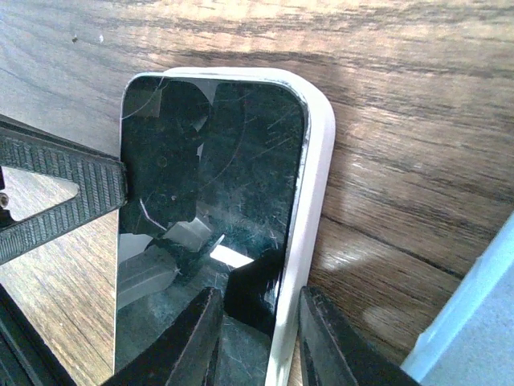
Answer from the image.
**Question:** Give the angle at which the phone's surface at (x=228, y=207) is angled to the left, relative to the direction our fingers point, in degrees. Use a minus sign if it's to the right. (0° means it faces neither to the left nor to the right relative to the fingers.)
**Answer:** 33

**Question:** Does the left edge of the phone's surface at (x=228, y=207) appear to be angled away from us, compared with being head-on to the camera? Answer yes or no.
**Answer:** yes

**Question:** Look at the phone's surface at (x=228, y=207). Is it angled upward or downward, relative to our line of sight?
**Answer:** down

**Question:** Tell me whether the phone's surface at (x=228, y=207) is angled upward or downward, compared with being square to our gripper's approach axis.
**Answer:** up

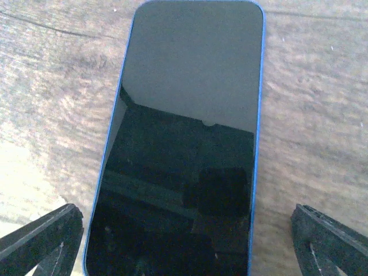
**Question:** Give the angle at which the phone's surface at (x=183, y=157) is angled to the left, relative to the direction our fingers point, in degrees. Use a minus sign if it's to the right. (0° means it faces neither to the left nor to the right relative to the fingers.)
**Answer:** 9

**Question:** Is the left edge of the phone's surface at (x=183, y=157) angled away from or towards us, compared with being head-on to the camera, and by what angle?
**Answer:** away by 8°

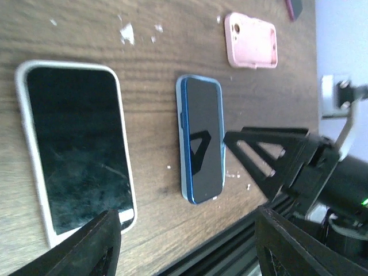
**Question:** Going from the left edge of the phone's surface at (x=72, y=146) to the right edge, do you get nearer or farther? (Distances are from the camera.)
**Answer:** farther

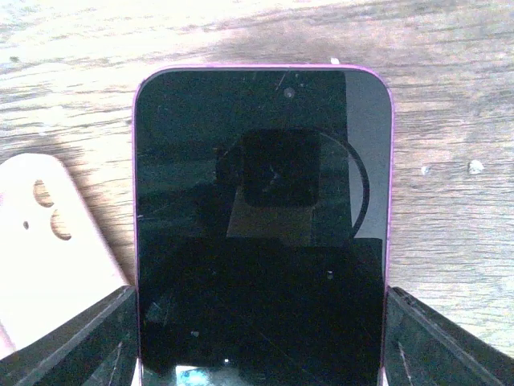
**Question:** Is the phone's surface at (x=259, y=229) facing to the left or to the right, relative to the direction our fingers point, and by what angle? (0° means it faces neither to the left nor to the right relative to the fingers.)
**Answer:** 0°

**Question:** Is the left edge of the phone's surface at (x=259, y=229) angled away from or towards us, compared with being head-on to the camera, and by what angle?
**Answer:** 0°

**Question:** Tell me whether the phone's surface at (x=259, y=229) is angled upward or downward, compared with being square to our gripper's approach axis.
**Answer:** up

